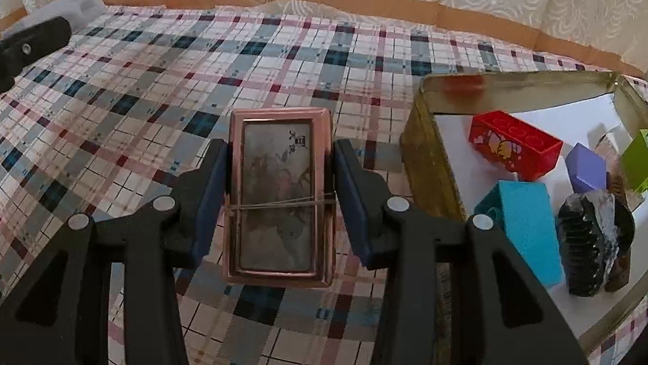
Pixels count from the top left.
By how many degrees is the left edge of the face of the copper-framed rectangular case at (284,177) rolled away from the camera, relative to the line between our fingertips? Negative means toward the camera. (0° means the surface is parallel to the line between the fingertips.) 8
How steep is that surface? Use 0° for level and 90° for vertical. 19°
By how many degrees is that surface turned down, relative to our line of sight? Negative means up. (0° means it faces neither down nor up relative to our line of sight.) -13
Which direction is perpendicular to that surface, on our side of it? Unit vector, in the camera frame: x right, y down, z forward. x=0.00, y=-0.21, z=-0.98
